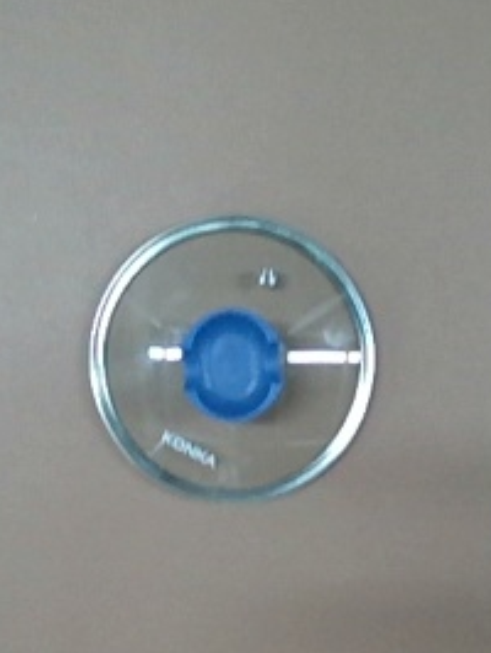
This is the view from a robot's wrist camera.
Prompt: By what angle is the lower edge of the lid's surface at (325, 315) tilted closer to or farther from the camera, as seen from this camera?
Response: Closer to the camera by 2 deg.

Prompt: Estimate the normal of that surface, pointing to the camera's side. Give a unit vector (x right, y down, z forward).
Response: [0.01, -0.03, -1.00]

